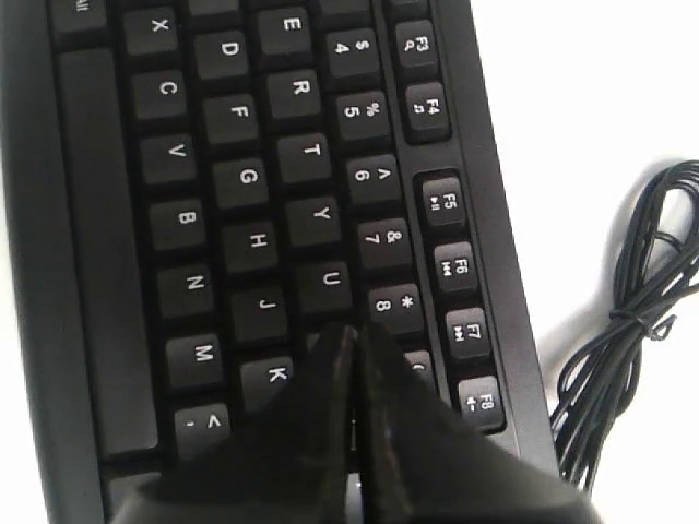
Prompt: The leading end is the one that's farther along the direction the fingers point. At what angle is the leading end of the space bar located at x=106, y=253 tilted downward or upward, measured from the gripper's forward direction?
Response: Up by 65°.

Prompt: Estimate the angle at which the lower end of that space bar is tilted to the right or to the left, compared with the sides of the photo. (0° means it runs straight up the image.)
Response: Right by 7°.

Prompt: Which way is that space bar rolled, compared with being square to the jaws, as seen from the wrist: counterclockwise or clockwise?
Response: CCW.

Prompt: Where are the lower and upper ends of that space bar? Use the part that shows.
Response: x=130, y=453 and x=81, y=48

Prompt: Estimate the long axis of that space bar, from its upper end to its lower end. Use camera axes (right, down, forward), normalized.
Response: [0.16, 0.99, -0.04]

